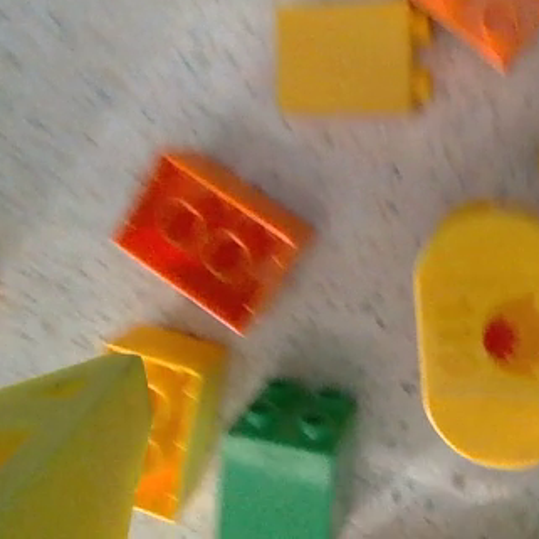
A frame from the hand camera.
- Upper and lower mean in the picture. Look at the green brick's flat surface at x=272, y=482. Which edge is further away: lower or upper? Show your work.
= Normal (right, down, forward): [-0.32, 0.23, -0.92]
Result: lower
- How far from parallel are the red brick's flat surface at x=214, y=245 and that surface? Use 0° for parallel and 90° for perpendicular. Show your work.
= Normal (right, down, forward): [-0.33, 0.18, -0.93]
Other normal: [-0.32, 0.23, -0.92]
Result: 3 degrees
